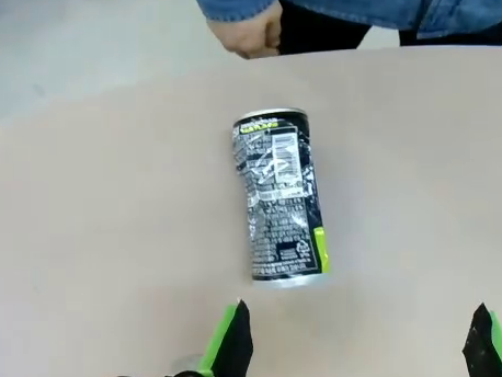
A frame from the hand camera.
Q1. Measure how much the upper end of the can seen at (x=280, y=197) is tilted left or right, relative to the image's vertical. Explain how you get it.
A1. Ends: upper (x=269, y=109); lower (x=292, y=285)
Result: 7 degrees left

